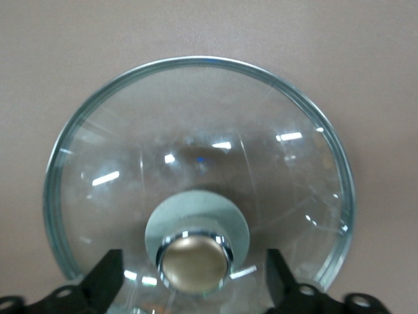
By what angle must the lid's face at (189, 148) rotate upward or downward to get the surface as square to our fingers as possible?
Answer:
Turn it 7° up
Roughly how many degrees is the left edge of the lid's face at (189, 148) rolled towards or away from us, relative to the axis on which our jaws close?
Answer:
0°
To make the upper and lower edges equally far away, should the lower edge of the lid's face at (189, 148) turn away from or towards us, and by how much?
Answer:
Turn it 9° towards us
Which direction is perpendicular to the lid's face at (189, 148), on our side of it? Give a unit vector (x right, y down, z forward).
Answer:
[-0.01, 0.19, -0.98]
